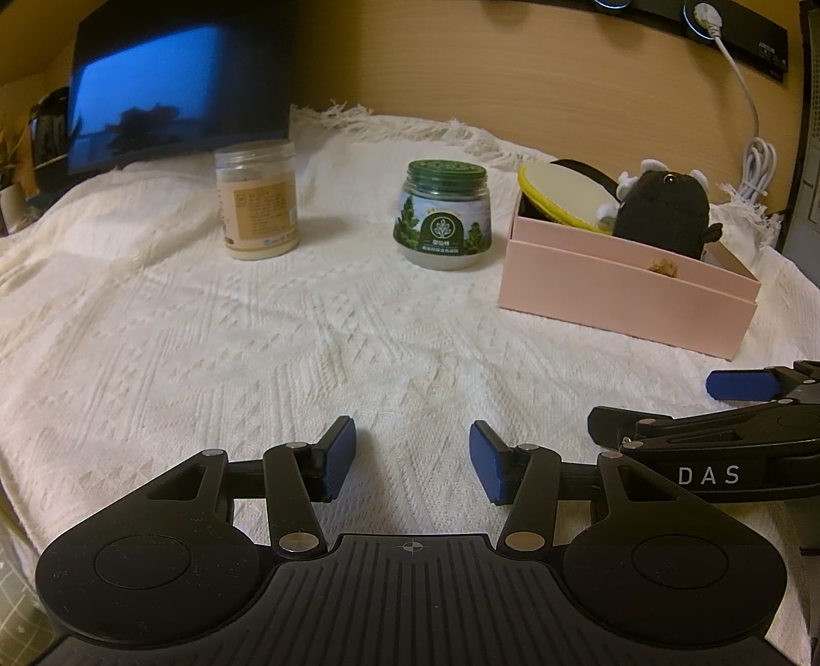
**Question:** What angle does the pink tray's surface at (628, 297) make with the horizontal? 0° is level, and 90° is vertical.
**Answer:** 90°.

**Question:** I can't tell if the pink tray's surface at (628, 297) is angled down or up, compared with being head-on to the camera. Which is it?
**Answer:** Down.

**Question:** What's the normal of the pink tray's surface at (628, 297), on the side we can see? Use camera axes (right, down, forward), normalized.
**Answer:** x=-0.30, y=0.54, z=-0.79

